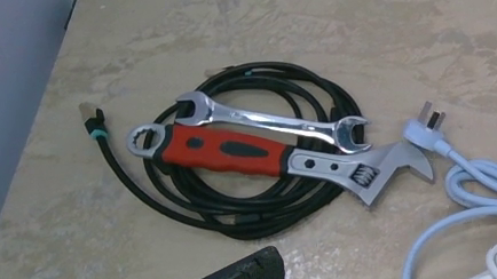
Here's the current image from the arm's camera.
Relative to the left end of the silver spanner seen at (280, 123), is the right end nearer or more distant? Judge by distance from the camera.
Nearer.
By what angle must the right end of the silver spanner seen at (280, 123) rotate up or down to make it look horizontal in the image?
Turn it 10° up.
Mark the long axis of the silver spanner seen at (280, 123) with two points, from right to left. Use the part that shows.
(371, 140) and (175, 105)
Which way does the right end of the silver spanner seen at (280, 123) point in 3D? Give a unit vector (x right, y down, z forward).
(0.92, 0.17, -0.35)
